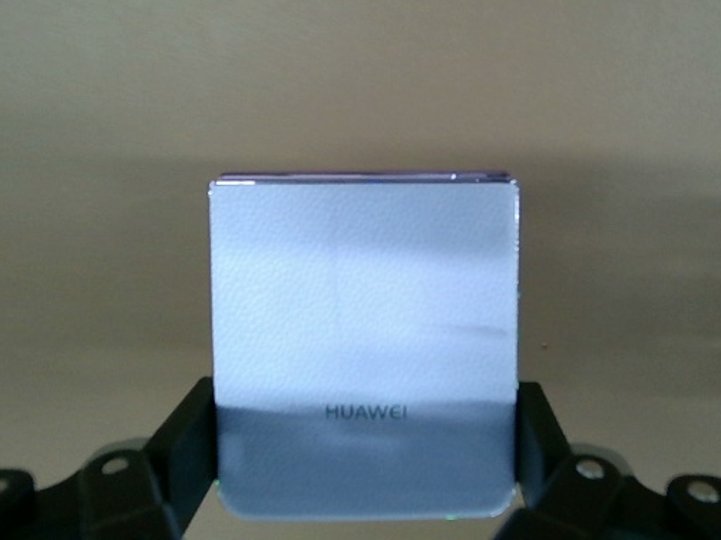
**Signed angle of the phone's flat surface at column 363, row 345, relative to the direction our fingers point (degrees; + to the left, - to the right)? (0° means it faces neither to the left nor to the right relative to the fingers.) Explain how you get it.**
Normal (right, down, forward): x=-0.06, y=0.15, z=-0.99
Fingers: x=0.08, y=-0.24, z=0.97
Result: -1

